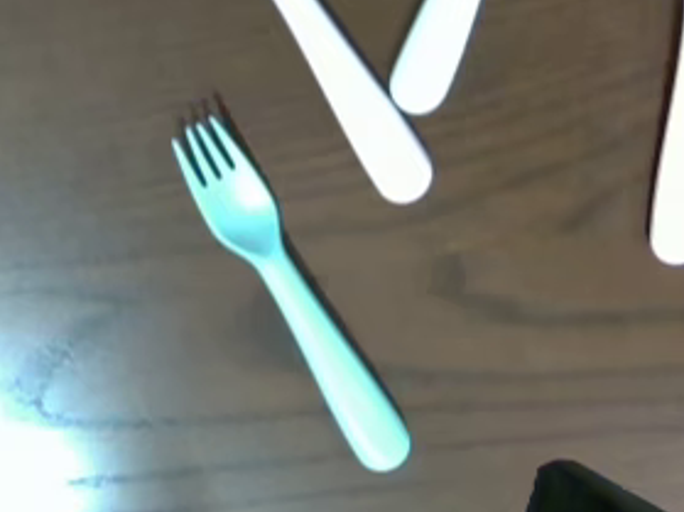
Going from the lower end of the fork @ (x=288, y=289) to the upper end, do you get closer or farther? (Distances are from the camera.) closer
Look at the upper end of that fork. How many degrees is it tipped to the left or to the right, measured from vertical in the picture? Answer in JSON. {"direction": "left", "degrees": 32}
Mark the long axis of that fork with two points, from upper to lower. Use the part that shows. (x=186, y=126) and (x=398, y=465)
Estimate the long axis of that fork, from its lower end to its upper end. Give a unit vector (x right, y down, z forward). (-0.48, -0.81, -0.33)
